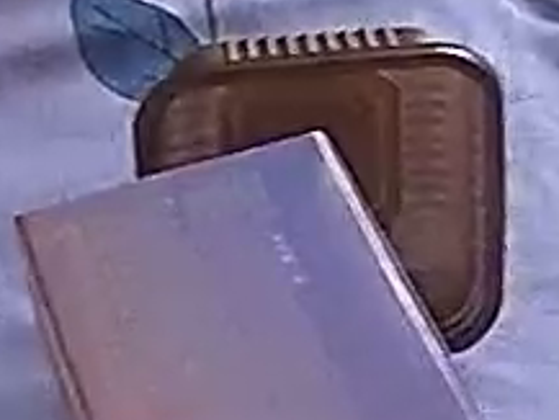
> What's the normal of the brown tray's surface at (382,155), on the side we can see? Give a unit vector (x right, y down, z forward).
x=0.07, y=0.48, z=-0.87
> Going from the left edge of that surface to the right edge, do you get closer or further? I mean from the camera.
further
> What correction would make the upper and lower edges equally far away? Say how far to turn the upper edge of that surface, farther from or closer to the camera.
turn it 27° farther from the camera
